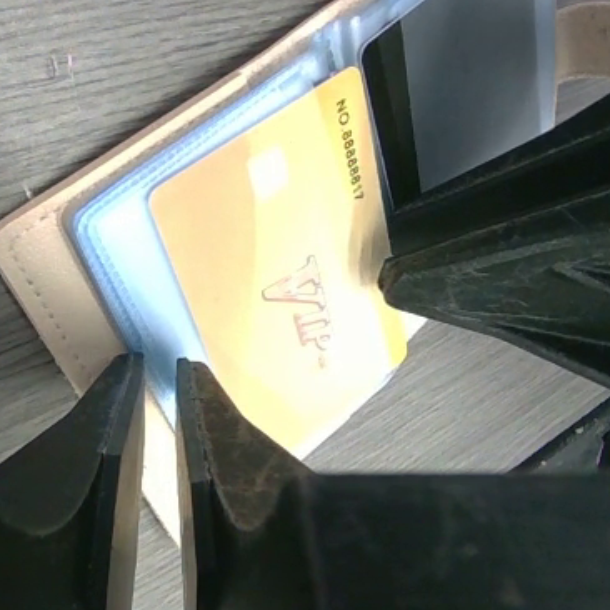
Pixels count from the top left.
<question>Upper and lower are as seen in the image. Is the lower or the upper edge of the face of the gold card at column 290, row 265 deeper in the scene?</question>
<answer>The lower edge</answer>
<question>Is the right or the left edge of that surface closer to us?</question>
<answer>The left edge</answer>
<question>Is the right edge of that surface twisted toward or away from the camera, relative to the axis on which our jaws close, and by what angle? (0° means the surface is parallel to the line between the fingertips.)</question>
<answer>Away from the camera by 32°</answer>
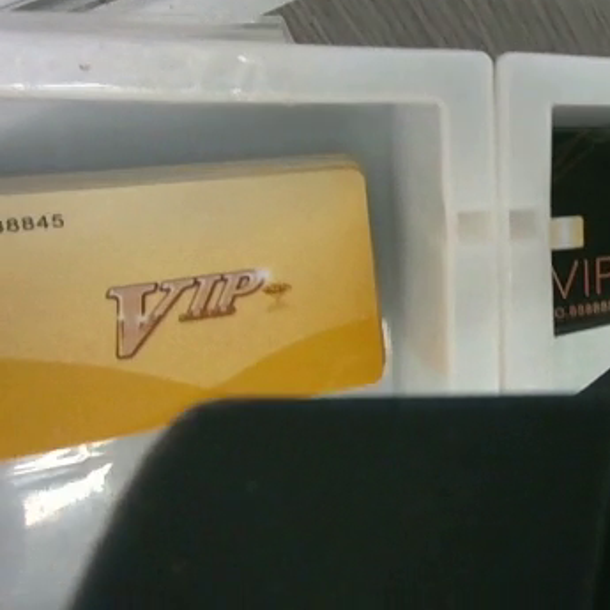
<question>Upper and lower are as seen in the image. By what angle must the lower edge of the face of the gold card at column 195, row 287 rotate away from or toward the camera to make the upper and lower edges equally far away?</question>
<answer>Turn it toward the camera by 10°</answer>
